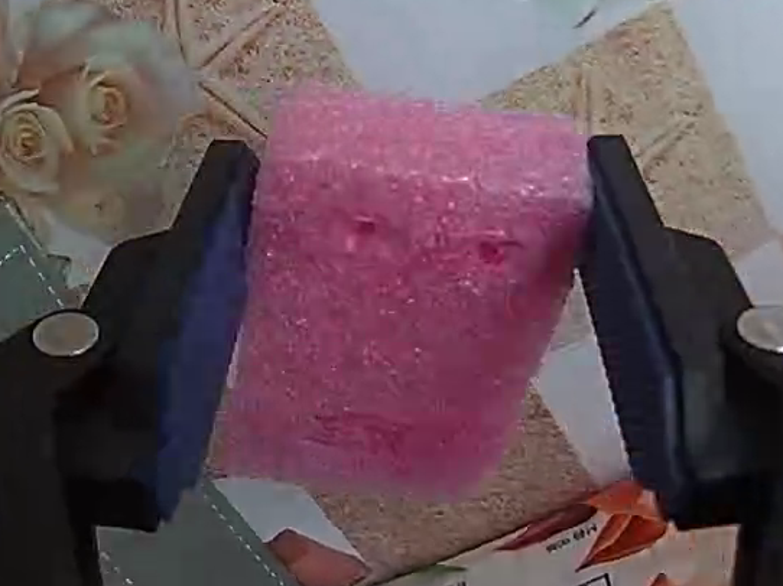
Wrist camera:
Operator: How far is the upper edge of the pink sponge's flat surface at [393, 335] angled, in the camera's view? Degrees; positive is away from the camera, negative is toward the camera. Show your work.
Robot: Normal (right, down, forward): (-0.04, 0.68, -0.74)
Result: -45
